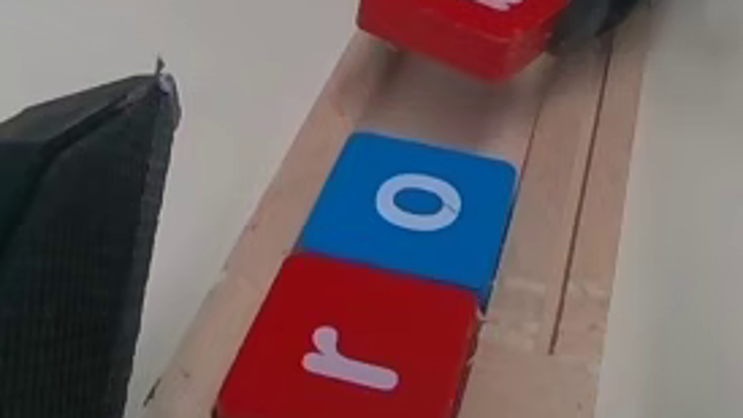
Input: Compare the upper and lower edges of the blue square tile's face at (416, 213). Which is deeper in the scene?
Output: the upper edge
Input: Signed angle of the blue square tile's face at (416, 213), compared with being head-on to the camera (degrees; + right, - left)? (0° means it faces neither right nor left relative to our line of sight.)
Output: 5
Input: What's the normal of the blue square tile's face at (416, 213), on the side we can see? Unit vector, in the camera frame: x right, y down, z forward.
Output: (0.04, -0.73, -0.68)
